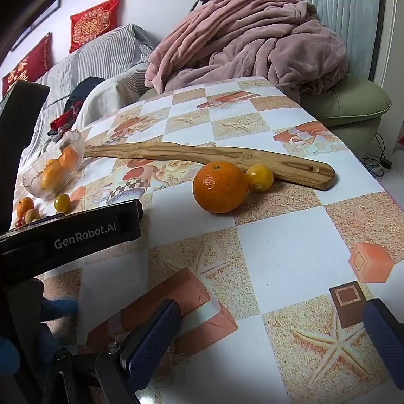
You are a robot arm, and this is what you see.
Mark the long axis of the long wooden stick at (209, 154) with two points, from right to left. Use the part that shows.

(335, 176) and (84, 152)

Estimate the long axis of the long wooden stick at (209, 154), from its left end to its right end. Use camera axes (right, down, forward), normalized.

[0.84, 0.19, -0.51]

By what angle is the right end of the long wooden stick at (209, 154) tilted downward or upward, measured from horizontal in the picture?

Downward by 6 degrees

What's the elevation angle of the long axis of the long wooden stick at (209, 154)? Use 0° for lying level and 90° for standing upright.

0 degrees

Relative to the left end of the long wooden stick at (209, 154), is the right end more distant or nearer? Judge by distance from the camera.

Nearer

